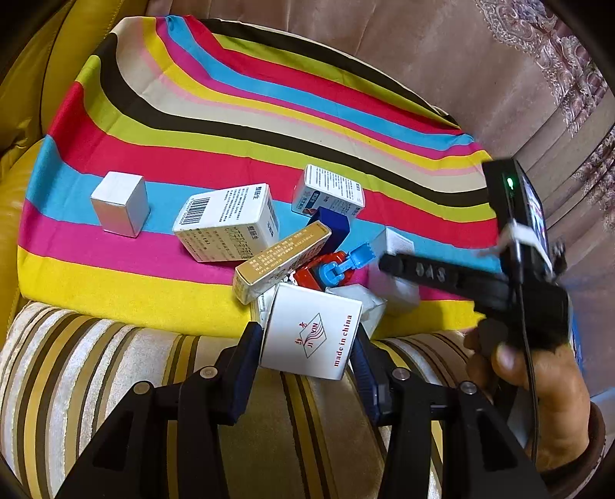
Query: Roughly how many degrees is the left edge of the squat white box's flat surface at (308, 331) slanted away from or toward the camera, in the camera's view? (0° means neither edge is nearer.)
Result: 3° toward the camera
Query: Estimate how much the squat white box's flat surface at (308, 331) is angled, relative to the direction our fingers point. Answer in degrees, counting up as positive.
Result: 23
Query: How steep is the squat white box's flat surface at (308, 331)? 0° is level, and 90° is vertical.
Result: 30°
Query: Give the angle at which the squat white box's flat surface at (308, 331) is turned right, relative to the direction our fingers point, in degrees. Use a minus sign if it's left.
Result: 1
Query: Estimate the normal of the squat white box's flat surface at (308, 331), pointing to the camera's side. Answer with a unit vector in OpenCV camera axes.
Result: x=0.05, y=-0.19, z=-0.98
